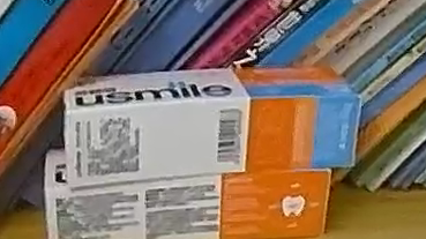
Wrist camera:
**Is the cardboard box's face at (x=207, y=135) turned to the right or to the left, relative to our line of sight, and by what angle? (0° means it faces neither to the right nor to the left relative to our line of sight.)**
11° to the right

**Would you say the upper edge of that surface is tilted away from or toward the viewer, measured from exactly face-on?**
toward the viewer

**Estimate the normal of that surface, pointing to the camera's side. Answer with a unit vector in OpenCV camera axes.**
(0.18, 0.32, -0.93)

